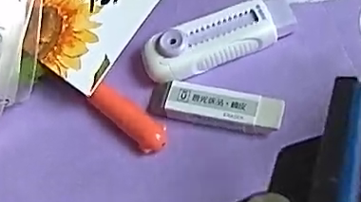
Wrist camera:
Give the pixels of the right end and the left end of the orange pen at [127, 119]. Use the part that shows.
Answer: [164, 147] and [92, 89]
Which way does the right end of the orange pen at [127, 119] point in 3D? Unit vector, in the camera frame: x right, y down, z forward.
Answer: x=0.74, y=0.53, z=-0.43
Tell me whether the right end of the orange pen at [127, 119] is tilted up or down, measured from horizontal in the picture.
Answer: Down
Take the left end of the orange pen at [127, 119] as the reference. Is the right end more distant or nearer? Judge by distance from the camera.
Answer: Nearer
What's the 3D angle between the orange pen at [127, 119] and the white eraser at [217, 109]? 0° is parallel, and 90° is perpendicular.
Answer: 25°
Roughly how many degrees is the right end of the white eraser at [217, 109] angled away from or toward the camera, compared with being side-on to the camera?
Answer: Toward by 14°
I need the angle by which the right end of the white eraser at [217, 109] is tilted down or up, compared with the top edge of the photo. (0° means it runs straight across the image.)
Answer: Down by 11°
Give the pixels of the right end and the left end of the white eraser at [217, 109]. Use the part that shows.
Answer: [283, 120] and [152, 96]
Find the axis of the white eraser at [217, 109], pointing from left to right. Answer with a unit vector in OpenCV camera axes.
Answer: x=0.94, y=0.17, z=-0.30
